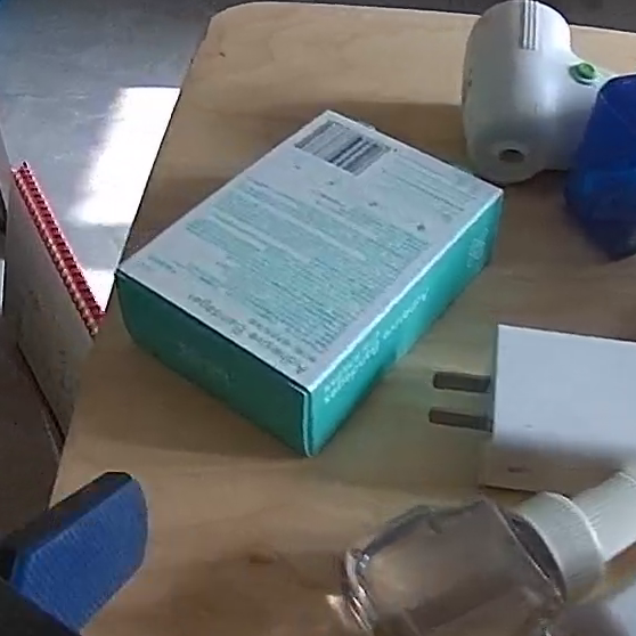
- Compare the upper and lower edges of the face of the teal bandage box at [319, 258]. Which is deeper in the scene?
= The upper edge
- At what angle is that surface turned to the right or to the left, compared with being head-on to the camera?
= To the right by 1°
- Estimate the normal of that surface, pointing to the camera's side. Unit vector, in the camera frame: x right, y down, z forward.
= [0.01, -0.66, -0.75]
